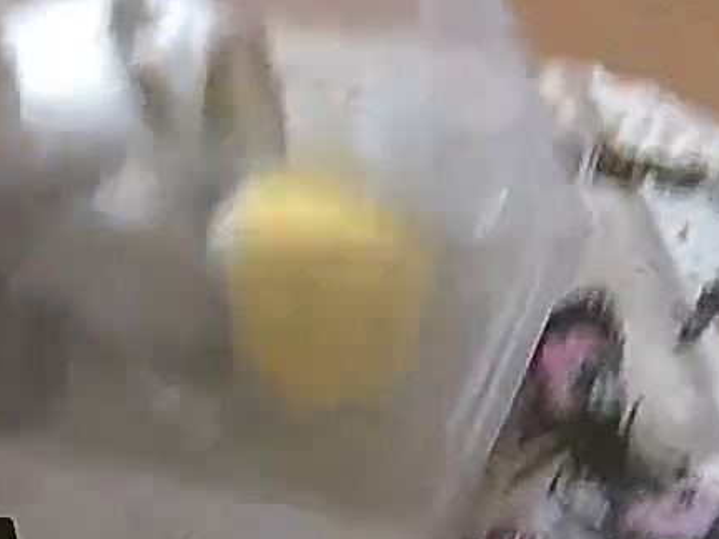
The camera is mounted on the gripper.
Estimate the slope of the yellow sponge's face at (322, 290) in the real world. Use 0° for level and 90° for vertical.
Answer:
84 degrees
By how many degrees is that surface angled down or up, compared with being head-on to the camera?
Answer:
Down by 41 degrees
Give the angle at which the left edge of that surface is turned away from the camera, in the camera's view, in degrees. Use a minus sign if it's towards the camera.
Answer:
7
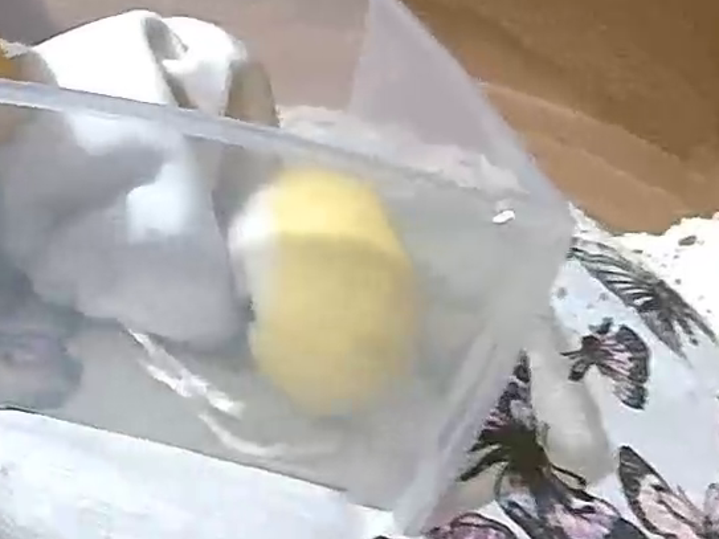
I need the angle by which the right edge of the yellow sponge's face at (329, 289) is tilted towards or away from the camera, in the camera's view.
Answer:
Away from the camera by 2 degrees
